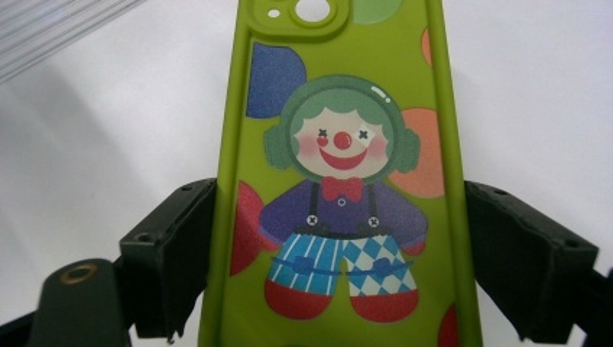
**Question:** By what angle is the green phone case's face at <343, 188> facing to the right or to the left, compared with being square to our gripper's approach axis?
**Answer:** left by 2 deg

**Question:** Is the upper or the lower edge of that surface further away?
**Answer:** upper

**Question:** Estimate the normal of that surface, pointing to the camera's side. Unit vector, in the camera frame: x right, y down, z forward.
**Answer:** [-0.02, -0.28, -0.96]

